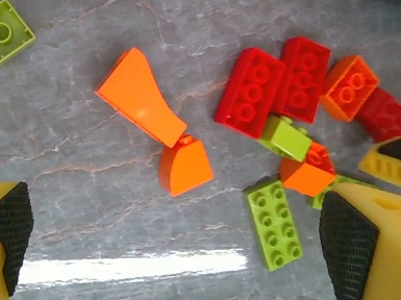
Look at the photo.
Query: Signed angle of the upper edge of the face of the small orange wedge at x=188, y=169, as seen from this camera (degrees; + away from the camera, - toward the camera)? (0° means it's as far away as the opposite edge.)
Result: -10
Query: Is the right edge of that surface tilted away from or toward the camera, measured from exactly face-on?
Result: Away
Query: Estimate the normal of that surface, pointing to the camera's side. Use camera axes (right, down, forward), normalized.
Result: (0.35, 0.13, -0.93)
